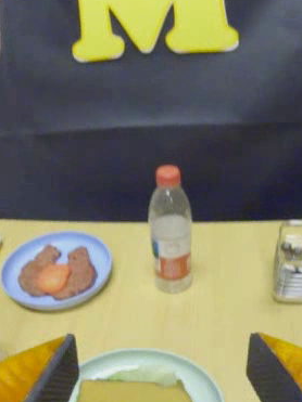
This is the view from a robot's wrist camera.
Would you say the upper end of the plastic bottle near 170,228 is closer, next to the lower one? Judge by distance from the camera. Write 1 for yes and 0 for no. 1
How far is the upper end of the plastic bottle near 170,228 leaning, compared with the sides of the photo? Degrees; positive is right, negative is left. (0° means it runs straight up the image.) -2
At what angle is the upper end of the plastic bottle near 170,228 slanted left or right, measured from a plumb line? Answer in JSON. {"direction": "right", "degrees": 4}
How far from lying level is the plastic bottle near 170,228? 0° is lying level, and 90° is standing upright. 82 degrees
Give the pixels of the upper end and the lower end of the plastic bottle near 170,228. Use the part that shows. 169,165 and 172,292
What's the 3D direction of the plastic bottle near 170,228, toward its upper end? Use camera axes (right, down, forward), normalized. [-0.04, -0.91, -0.41]
